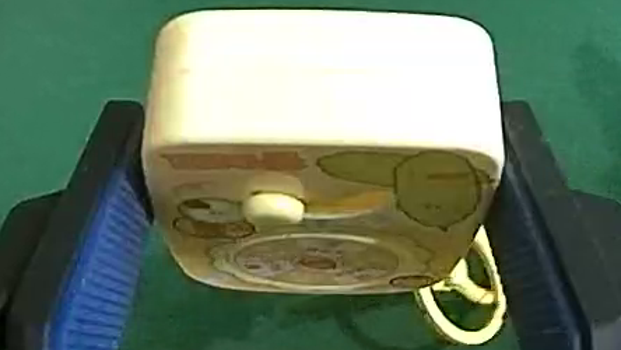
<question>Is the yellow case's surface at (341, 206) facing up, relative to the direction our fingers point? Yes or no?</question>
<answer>No</answer>
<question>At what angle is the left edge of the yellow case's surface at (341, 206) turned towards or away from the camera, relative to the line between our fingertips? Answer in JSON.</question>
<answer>{"direction": "away", "degrees": 1}</answer>
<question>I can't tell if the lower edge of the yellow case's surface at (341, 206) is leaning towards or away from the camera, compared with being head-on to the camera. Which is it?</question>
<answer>Away</answer>
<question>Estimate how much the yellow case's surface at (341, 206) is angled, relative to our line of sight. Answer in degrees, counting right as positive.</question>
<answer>0</answer>
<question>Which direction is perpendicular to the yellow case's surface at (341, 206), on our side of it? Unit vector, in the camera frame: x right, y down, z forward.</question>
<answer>x=-0.02, y=0.88, z=-0.48</answer>
